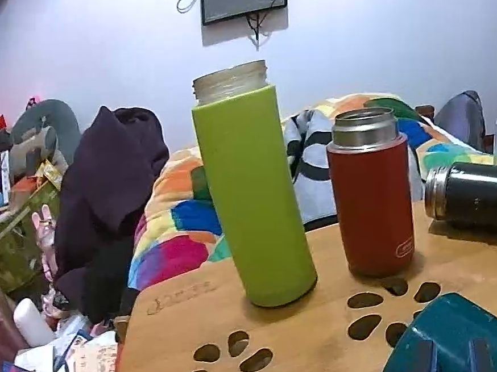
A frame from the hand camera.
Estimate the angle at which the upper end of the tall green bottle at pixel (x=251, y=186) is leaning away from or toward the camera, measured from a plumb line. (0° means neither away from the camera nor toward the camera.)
0°
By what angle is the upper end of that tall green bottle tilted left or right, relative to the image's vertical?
16° left
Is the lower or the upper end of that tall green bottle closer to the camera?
Upper
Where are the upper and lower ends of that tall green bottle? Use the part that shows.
(x=226, y=69) and (x=291, y=301)
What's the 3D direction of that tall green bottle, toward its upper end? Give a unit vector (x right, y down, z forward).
[-0.30, -0.91, -0.30]
